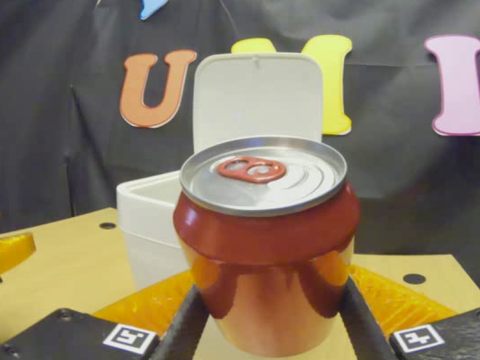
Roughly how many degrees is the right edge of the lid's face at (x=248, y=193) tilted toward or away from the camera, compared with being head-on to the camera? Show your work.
Normal (right, down, forward): x=-0.10, y=-0.81, z=-0.57
Result: Toward by 8°
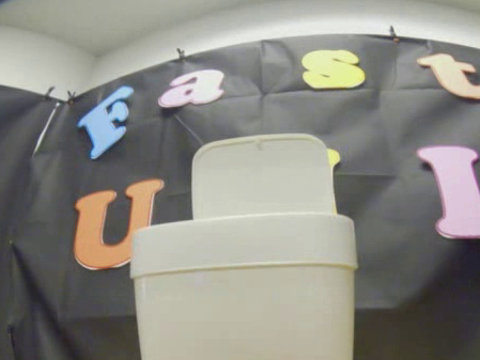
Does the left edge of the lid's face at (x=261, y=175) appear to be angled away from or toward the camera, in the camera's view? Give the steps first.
Normal (right, down, forward): x=-0.22, y=-0.37, z=-0.90
Result: Away
